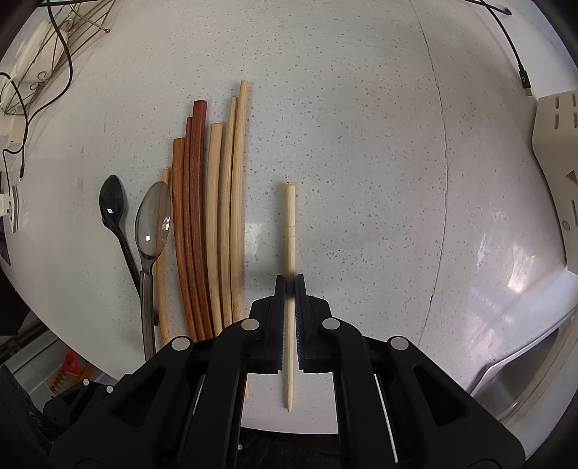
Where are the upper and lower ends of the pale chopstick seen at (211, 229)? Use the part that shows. (216, 123) and (218, 335)
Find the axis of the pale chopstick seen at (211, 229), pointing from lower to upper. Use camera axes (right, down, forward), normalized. (0.06, -0.97, -0.23)
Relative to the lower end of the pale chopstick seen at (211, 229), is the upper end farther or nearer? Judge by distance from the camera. Nearer.
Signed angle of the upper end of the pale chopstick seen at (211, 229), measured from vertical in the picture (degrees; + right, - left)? -1
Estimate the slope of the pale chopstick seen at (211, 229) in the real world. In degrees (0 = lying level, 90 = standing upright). 0°.
